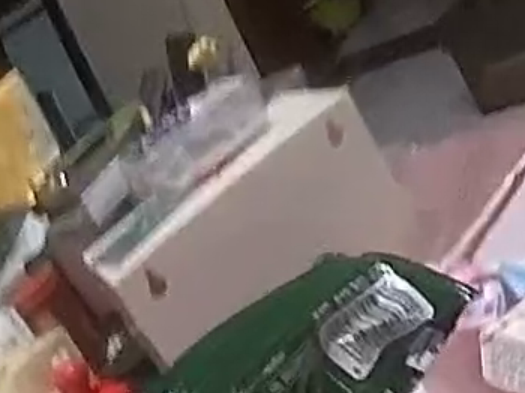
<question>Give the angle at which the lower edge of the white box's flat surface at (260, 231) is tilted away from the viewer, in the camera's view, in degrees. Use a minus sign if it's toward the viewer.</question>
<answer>6</answer>
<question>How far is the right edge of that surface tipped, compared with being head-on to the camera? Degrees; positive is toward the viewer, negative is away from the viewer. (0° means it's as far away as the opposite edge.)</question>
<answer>-22</answer>
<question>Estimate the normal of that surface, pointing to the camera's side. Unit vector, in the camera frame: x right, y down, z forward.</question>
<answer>[0.38, 0.07, -0.92]</answer>
